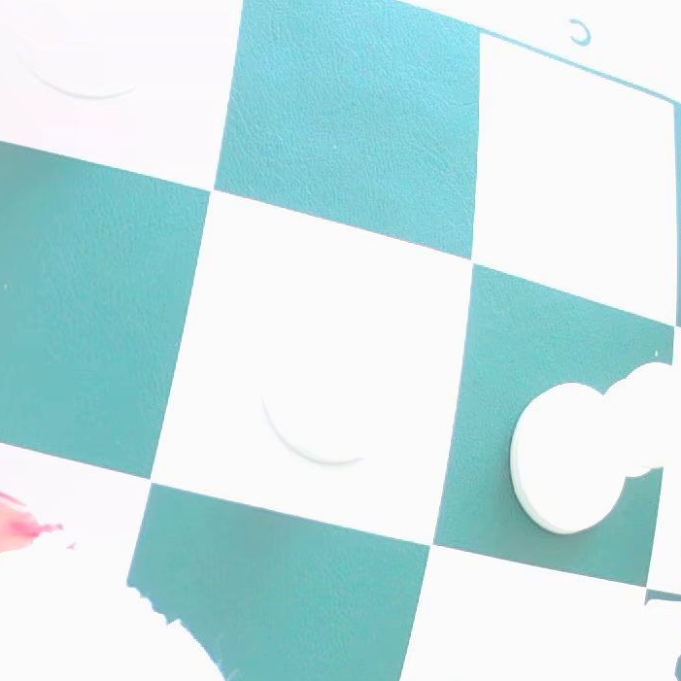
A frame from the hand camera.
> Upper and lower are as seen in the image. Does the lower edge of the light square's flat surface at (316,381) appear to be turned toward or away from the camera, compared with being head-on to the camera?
Toward the camera.
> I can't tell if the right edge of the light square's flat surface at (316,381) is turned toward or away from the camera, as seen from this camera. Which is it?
Away from the camera.
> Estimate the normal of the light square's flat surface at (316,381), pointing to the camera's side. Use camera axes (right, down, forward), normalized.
x=0.27, y=-0.28, z=-0.92
